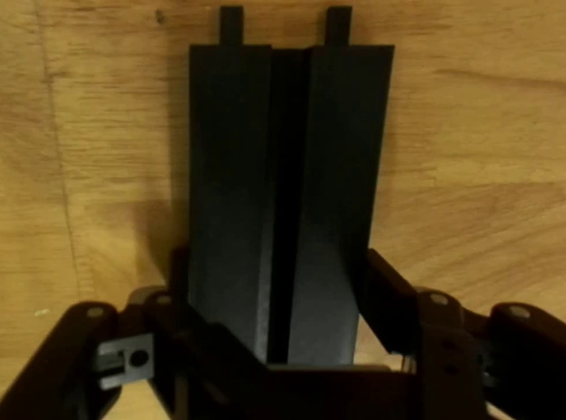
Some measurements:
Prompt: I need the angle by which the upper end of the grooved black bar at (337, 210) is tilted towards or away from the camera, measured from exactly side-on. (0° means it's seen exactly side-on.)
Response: towards by 15°

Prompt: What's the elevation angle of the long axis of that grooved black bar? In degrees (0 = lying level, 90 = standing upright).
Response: 3°

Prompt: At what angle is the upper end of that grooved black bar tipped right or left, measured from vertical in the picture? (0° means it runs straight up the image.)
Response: right by 7°

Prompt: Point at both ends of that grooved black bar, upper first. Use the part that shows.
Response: (356, 45) and (318, 369)

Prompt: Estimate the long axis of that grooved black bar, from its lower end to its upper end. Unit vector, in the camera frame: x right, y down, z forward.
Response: (0.08, -0.97, -0.24)

